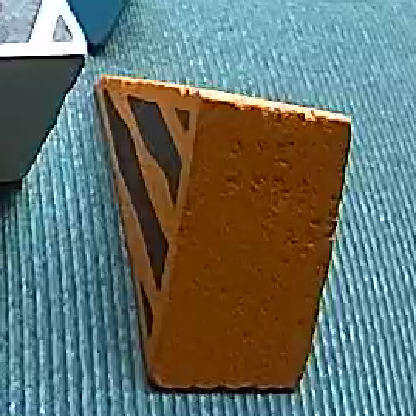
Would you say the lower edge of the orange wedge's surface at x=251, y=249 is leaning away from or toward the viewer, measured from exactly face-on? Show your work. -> Normal (right, down, forward): x=0.49, y=0.18, z=-0.85
Result: Away from the viewer
